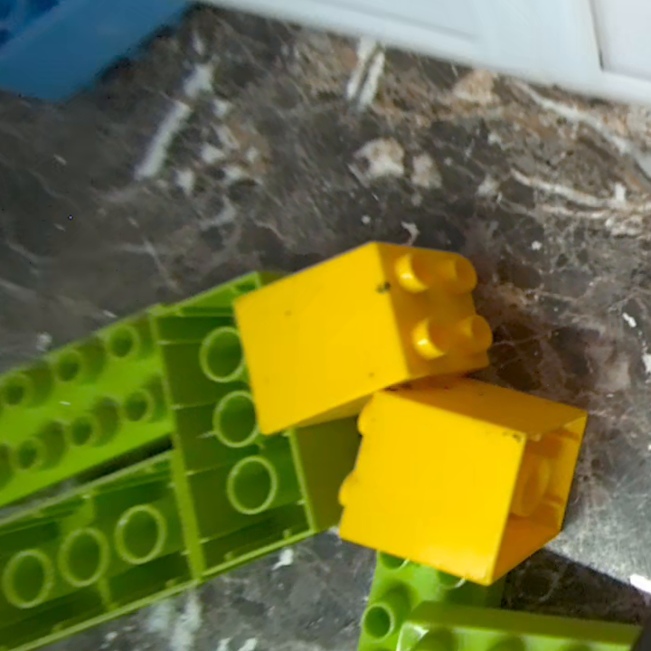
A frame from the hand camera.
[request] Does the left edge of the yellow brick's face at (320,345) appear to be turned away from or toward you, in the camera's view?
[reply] away from me
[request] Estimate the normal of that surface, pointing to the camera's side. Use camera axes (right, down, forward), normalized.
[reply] (-0.69, 0.01, -0.73)
